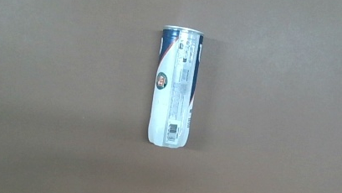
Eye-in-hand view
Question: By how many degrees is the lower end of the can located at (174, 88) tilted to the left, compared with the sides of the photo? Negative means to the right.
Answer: 8

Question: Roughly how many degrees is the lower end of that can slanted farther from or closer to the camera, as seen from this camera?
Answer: 4 deg farther

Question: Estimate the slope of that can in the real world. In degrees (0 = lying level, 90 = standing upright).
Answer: 1 deg

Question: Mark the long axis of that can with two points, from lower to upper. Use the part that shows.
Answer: (166, 146) and (183, 27)

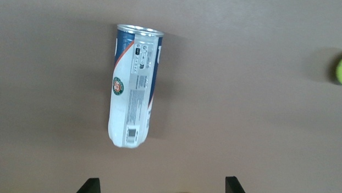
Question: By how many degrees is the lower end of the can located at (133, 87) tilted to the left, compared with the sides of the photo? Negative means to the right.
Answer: 6

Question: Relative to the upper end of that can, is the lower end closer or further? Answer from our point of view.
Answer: further

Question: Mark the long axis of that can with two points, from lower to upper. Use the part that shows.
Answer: (127, 147) and (140, 26)

